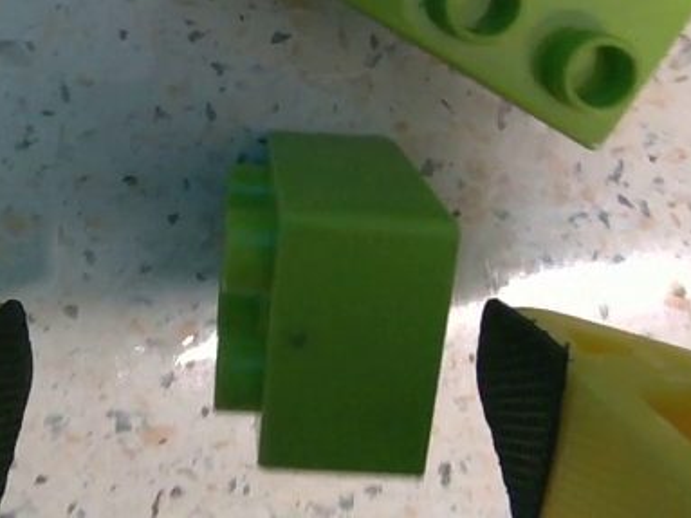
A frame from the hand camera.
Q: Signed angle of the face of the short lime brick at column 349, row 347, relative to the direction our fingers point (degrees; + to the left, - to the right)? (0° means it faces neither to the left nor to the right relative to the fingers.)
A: -1
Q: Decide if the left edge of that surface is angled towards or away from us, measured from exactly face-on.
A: Towards us
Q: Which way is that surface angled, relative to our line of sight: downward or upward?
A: Downward
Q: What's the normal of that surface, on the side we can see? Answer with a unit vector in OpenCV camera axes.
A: (0.13, 0.44, -0.89)
